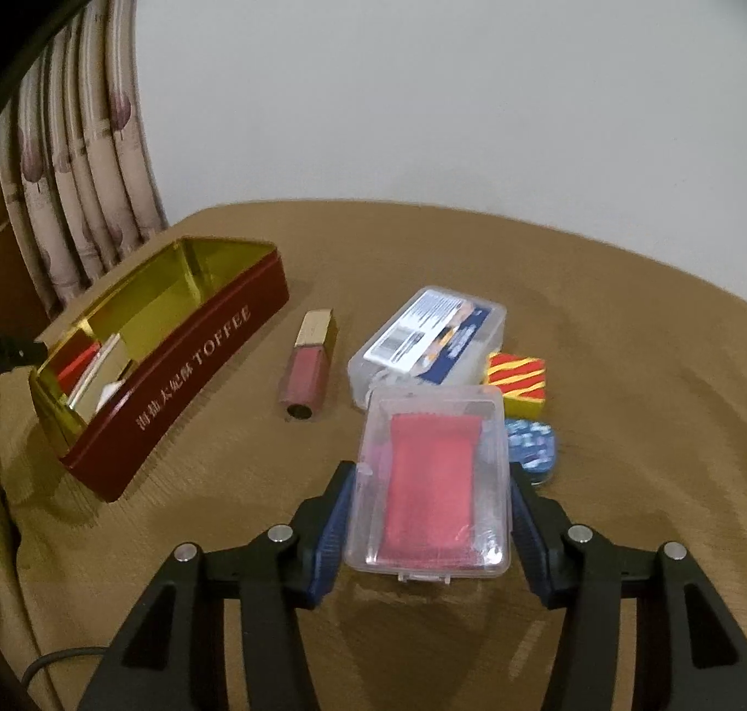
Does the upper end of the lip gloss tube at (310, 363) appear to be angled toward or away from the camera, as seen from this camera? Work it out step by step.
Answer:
Ends: upper (323, 307); lower (299, 419)
Axis, lower to upper (right, down, forward): [0.04, -0.74, 0.67]
Result: away
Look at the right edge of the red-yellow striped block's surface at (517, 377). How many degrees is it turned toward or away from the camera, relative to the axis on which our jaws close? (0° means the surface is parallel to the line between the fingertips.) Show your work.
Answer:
Normal (right, down, forward): [-0.12, -0.70, -0.70]
Line between the fingertips: [0.99, 0.00, -0.15]
Result: 1° toward
